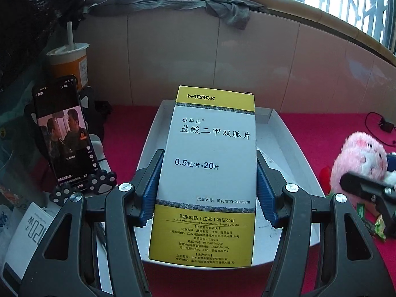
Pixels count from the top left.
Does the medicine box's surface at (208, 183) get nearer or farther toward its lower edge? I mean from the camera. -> nearer
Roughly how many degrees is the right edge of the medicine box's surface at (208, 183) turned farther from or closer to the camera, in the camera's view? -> 5 degrees farther from the camera
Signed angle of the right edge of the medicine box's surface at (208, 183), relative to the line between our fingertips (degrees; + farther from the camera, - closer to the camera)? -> 3
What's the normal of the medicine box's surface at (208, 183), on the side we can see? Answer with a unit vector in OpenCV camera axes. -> [0.03, -0.34, -0.94]
